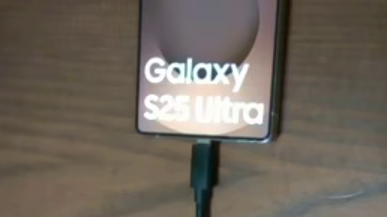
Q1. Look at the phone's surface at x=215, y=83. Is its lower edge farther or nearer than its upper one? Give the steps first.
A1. Normal (right, down, forward): [-0.47, -0.19, -0.86]
Result: nearer

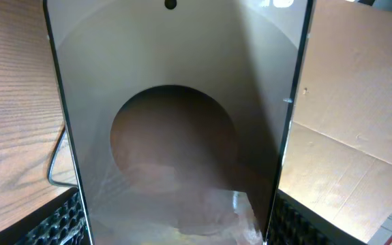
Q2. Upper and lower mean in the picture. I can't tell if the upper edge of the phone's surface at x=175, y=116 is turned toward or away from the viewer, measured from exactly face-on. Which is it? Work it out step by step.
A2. Normal (right, down, forward): [0.01, 0.38, -0.92]
Result: toward

